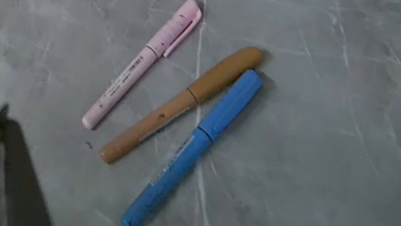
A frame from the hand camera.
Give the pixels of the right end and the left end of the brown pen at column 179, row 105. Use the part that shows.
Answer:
column 260, row 49 and column 101, row 158
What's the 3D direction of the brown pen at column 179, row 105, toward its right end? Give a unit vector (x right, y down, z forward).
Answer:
(0.81, -0.57, 0.15)
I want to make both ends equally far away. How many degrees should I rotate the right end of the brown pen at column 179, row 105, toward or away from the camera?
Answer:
turn it toward the camera by 8 degrees
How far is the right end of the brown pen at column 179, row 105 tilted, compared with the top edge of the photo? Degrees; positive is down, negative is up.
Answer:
-35
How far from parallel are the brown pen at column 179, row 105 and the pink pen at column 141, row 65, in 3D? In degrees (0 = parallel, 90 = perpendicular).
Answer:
14 degrees
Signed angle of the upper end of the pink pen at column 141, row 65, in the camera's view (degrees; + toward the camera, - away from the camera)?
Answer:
-16
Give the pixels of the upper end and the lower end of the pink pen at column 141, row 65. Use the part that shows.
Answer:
column 199, row 4 and column 83, row 125
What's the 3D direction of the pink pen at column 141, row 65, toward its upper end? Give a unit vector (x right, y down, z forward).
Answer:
(0.66, -0.70, 0.29)
